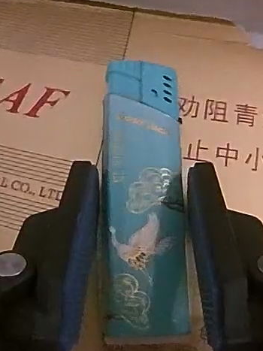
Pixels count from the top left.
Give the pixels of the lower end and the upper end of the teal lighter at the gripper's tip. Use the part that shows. (149, 343) and (138, 59)
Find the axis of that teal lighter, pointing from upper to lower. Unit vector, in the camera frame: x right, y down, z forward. x=0.02, y=0.95, z=-0.32
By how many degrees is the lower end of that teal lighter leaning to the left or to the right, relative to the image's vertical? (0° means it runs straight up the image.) Right by 2°
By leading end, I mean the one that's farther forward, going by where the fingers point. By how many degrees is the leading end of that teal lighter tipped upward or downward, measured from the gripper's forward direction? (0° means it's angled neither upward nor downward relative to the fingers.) Up by 42°
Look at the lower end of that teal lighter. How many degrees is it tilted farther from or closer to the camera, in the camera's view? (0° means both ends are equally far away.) Closer by 17°
